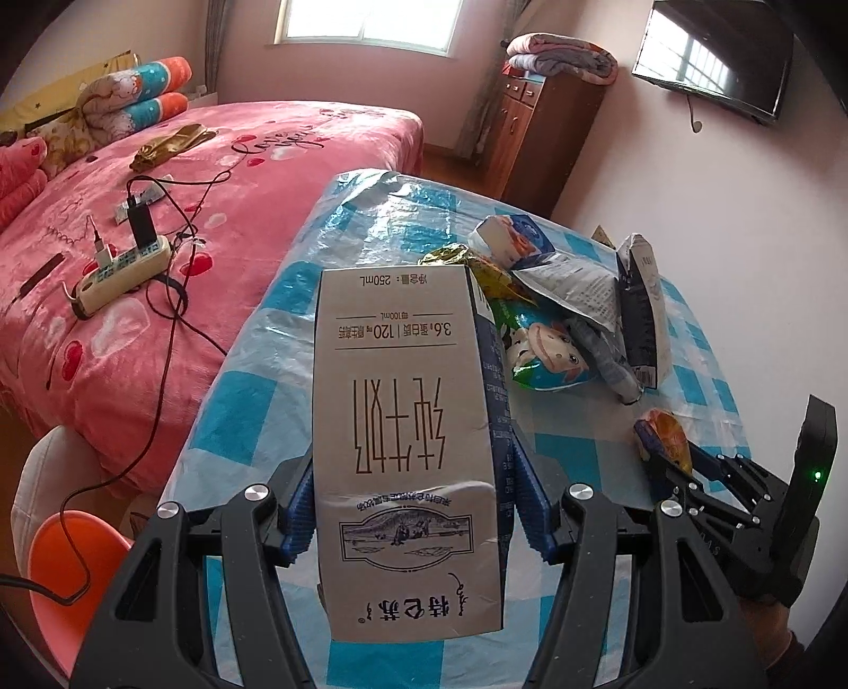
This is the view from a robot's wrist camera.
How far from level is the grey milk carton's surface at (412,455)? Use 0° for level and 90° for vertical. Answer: 19 degrees
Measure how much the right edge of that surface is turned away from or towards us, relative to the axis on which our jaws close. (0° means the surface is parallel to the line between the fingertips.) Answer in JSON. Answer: {"direction": "away", "degrees": 1}
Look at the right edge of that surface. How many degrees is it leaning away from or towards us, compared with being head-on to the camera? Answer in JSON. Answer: {"direction": "away", "degrees": 1}
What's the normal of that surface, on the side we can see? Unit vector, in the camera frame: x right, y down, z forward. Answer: [0.05, -0.40, -0.92]
